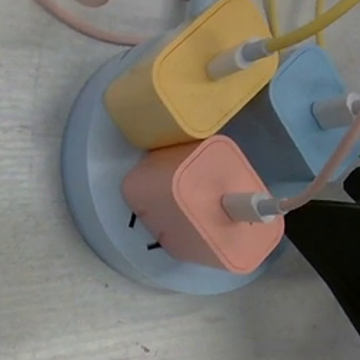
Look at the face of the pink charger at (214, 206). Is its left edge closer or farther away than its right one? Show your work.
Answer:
Normal (right, down, forward): (0.44, -0.03, -0.90)
Result: closer
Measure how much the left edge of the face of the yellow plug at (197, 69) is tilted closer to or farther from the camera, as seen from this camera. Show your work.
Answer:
Normal (right, down, forward): (0.44, -0.05, -0.90)
Result: 28 deg closer
